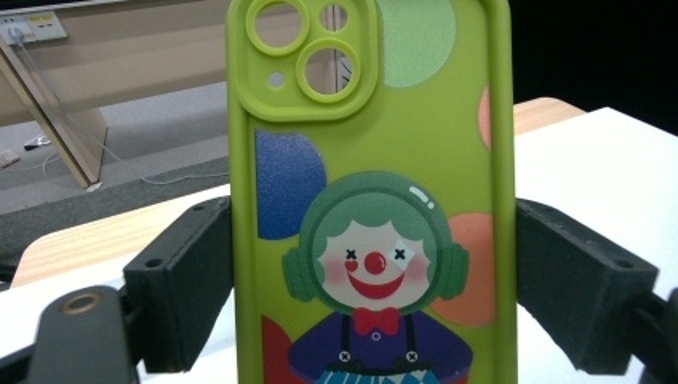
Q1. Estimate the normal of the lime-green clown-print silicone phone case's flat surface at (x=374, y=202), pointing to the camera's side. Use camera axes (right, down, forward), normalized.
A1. (-0.05, 0.00, -1.00)

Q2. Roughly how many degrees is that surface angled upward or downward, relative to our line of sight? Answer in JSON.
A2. {"direction": "down", "degrees": 2}

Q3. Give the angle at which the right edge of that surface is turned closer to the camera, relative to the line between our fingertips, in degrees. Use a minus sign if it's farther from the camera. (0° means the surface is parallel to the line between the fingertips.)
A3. 3

